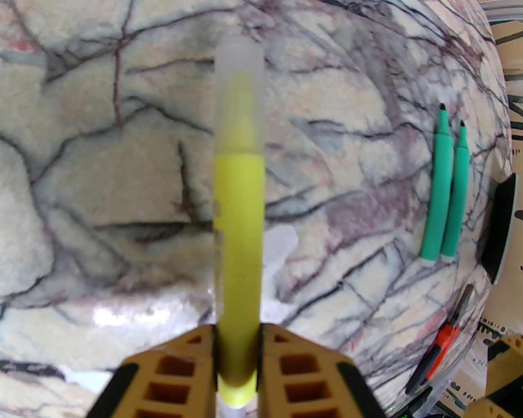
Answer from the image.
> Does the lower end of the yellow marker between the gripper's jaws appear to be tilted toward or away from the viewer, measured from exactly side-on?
Away
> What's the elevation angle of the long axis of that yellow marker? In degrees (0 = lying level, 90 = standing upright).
6°
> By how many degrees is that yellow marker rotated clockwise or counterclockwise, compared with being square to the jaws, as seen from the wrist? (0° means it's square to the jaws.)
0°
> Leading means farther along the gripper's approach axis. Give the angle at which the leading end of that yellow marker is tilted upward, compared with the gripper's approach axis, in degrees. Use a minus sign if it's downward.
66
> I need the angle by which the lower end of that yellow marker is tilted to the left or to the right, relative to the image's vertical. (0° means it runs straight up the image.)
0°
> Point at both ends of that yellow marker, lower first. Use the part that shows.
column 237, row 409 and column 239, row 36
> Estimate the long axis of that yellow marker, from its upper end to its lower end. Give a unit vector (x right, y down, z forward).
(-0.01, 1.00, 0.09)
